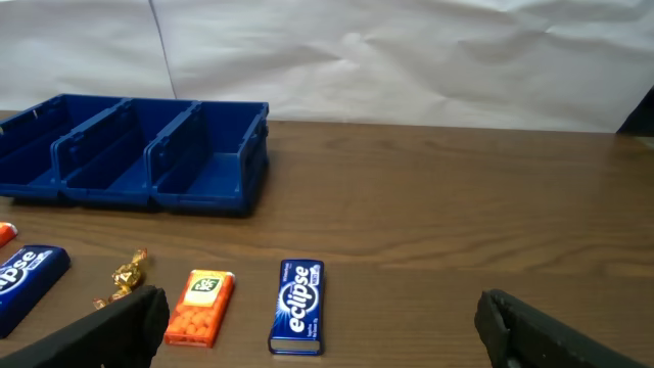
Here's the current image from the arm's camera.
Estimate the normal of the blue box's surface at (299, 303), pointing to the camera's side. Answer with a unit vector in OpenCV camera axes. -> [0.02, -0.82, -0.57]
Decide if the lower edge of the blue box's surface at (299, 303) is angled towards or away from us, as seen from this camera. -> Towards us.
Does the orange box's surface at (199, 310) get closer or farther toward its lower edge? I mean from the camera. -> Closer.
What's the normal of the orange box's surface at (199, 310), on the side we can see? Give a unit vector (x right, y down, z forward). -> [0.02, -0.79, -0.62]
